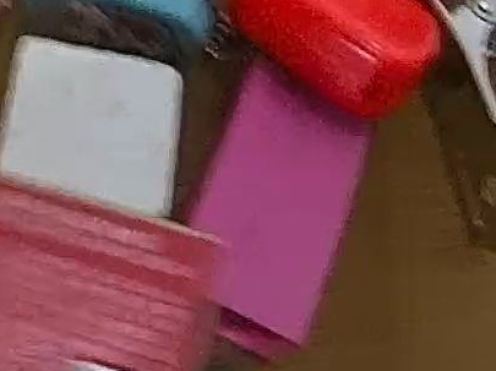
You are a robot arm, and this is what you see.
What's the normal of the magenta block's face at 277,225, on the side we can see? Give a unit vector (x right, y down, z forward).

[0.43, -0.28, -0.86]

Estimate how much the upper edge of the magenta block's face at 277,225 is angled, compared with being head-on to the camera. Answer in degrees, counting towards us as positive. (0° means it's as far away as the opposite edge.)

-15

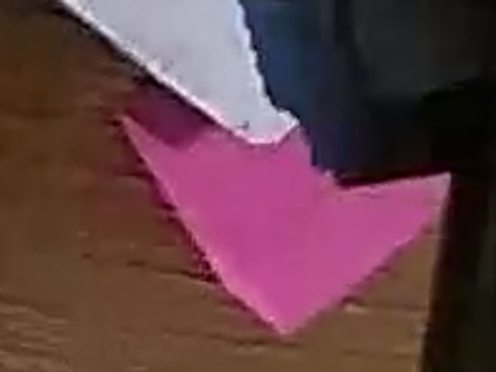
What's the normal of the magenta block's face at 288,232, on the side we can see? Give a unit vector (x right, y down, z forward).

[0.47, 0.39, -0.79]

